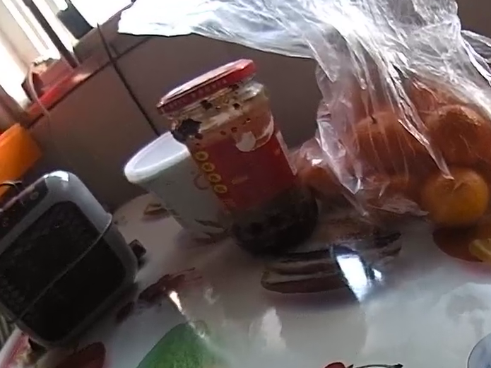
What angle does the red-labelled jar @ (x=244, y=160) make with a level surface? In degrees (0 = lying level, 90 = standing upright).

88 deg.

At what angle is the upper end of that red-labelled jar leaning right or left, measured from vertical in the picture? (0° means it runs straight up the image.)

Left by 26 deg.

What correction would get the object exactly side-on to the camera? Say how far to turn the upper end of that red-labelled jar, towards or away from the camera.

Turn it away from the camera by 19 deg.

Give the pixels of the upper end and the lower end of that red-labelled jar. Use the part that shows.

(x=202, y=74) and (x=286, y=249)

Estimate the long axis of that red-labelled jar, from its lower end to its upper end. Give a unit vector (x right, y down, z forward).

x=-0.41, y=-0.84, z=-0.35

